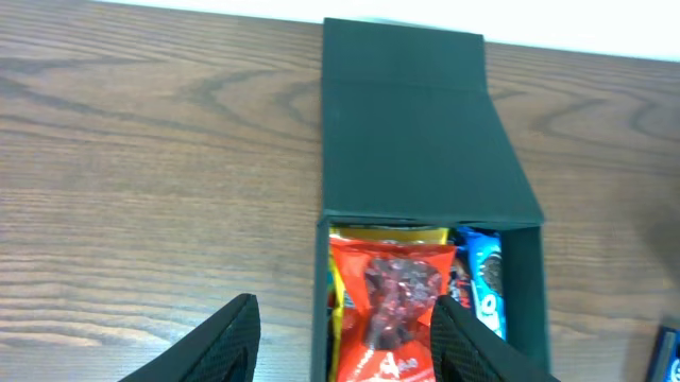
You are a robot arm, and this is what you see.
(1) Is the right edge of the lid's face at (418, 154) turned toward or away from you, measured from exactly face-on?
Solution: Away from me.
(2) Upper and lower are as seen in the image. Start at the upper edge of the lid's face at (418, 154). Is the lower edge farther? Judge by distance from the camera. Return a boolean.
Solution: False
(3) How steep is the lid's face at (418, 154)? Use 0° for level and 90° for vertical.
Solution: 25 degrees.
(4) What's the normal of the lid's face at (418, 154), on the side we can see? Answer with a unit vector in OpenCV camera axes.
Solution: x=0.12, y=-0.59, z=-0.80
